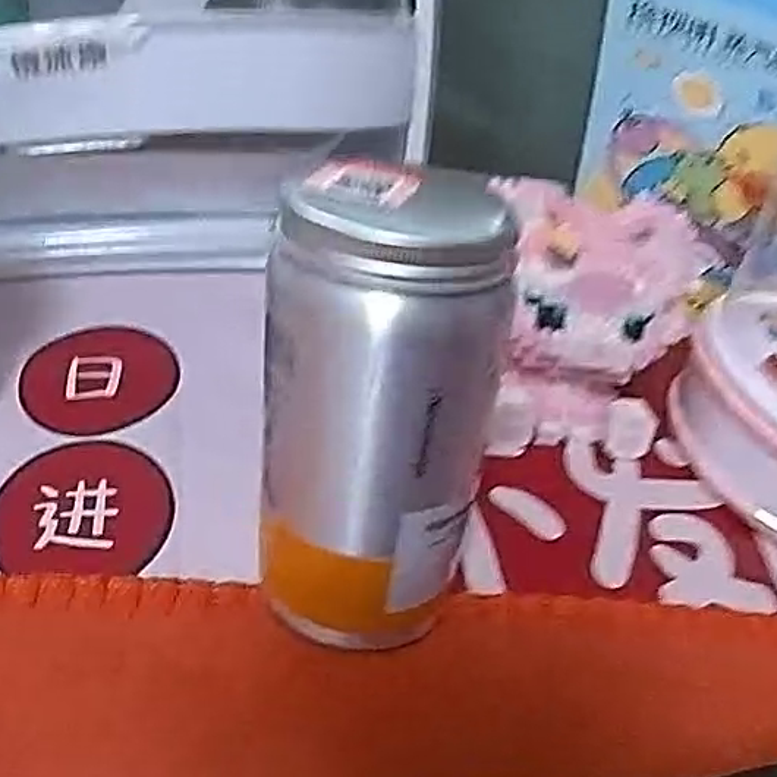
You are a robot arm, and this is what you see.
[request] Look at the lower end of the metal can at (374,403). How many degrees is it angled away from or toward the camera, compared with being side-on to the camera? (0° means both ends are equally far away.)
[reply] 32 degrees away
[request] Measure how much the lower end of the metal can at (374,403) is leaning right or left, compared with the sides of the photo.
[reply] 6 degrees left
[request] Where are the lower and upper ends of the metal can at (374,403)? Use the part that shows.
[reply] (345,647) and (393,162)
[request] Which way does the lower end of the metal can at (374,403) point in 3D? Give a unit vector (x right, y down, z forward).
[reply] (-0.11, 0.87, 0.47)
